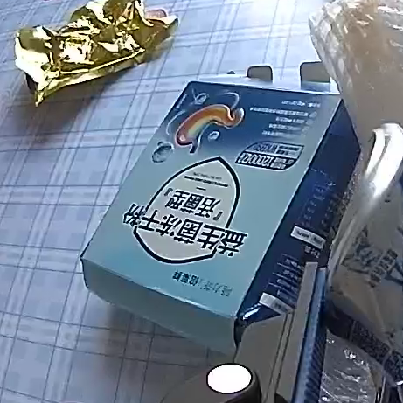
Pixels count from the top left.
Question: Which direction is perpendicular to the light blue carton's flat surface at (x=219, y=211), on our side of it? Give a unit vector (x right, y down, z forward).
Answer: [-0.46, -0.55, -0.70]

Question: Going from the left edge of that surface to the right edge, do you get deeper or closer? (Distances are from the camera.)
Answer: Closer

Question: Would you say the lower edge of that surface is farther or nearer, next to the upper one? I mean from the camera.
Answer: Nearer

